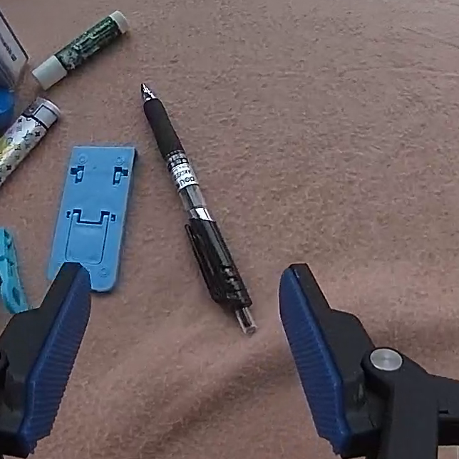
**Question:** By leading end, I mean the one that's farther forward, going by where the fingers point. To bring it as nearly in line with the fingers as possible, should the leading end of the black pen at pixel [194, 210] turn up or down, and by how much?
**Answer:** turn it down by 43 degrees

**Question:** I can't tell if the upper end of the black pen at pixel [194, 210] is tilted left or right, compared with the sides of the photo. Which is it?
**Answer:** left

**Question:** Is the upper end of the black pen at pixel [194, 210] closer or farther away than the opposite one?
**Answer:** farther away

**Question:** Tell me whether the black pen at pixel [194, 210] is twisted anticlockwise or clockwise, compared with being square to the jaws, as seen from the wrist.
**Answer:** anticlockwise

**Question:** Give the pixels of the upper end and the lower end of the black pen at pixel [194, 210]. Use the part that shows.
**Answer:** [145, 83] and [244, 336]

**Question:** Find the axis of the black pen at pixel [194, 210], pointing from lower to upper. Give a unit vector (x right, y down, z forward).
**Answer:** [-0.37, -0.87, 0.34]

